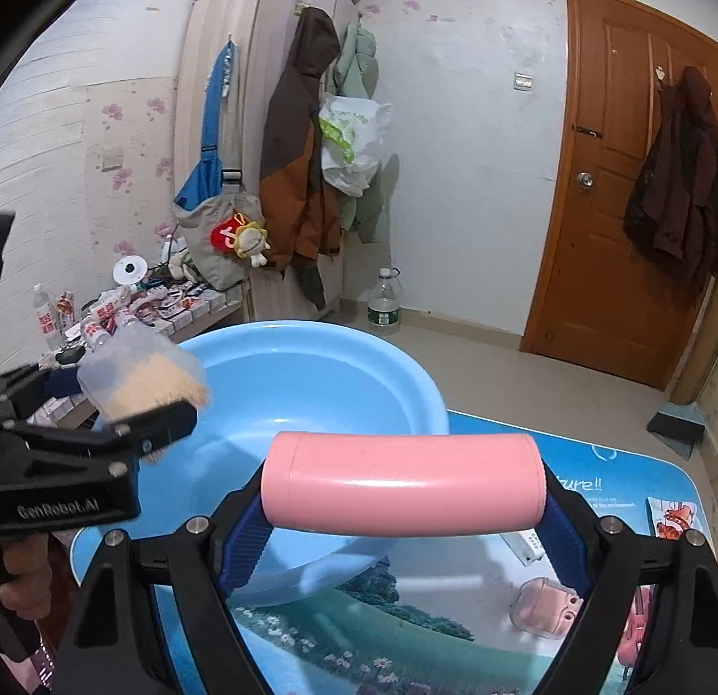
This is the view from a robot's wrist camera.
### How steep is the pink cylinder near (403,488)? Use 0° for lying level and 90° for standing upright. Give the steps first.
Ends: right (546,479); left (261,481)
Axis, left to right (right, down, forward): [0.99, 0.00, -0.11]
Up: [0.02, -0.86, -0.50]
Result: 4°

